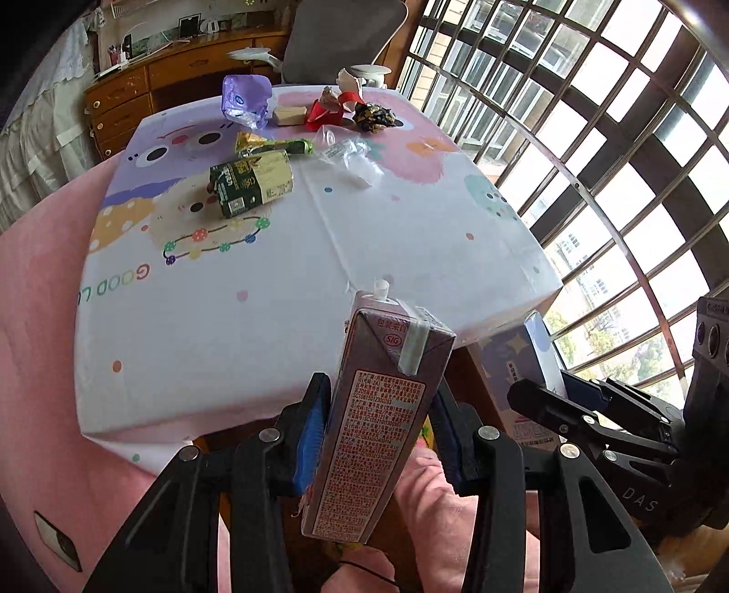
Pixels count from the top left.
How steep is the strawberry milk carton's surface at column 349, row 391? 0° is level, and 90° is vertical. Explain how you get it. Normal (right, down, forward): x=0.06, y=0.15, z=-0.99
Up: x=0.20, y=-0.48, z=-0.85
Result: 39°.
